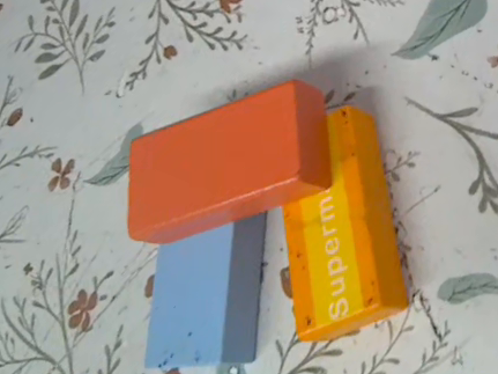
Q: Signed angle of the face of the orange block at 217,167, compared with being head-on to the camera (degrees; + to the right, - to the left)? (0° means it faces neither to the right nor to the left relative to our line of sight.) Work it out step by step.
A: Normal (right, down, forward): [-0.63, -0.18, -0.75]
Result: -42
